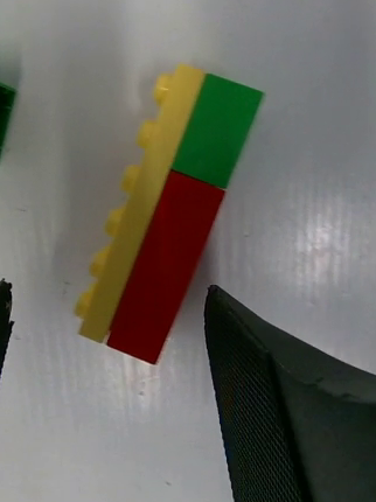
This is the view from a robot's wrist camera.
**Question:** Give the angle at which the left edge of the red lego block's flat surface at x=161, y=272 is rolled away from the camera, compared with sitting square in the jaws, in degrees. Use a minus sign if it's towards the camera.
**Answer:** 6

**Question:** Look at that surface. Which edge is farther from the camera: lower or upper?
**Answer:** The lower edge

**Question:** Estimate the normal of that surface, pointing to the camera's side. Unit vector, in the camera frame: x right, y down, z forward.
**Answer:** [0.02, 0.17, -0.98]

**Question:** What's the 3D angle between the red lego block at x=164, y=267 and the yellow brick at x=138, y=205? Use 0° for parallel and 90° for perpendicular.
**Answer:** 1 deg

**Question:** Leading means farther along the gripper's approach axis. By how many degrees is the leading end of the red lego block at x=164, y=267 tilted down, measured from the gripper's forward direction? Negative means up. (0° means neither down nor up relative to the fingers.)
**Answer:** -50

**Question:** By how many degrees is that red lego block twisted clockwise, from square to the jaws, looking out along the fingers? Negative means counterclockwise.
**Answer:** 24

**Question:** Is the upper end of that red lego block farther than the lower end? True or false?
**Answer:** False

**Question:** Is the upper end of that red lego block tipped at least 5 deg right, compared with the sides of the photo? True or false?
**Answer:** True

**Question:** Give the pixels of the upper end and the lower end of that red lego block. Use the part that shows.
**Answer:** x=197, y=180 and x=130, y=355

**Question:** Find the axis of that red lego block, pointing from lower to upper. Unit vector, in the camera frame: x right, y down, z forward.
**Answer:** [0.36, -0.92, -0.15]

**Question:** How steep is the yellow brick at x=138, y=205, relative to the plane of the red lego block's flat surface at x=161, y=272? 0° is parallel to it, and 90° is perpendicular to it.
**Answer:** 0 deg

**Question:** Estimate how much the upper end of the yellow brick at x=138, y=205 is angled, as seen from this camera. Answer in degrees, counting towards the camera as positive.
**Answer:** 6

